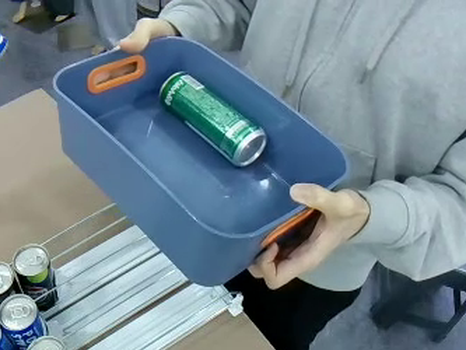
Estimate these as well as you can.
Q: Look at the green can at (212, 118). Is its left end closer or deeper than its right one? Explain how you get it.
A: Ends: left (164, 82); right (259, 156)
Axis, right to left (right, down, forward): (-0.69, -0.60, 0.40)
Result: deeper
